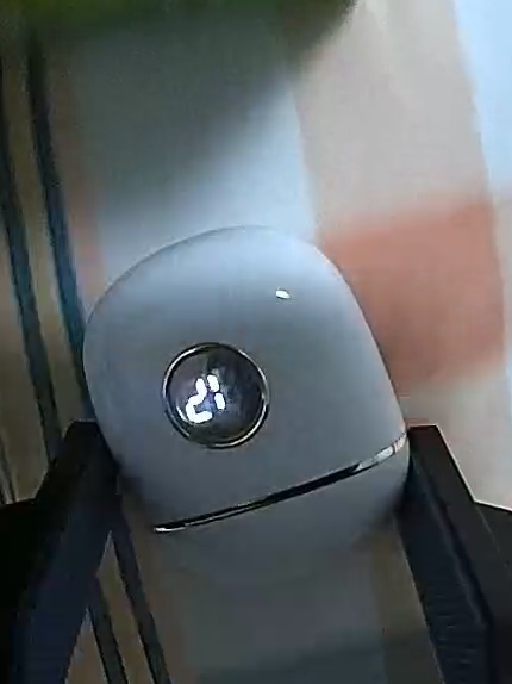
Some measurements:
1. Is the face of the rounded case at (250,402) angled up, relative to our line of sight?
No.
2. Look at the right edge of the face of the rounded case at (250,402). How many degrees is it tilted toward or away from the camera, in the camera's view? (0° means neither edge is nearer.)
3° toward.
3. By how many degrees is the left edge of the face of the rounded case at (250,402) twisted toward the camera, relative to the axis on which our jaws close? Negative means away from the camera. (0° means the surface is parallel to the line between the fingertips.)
-3
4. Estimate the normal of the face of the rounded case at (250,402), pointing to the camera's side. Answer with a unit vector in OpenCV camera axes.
(-0.04, 0.16, -0.99)
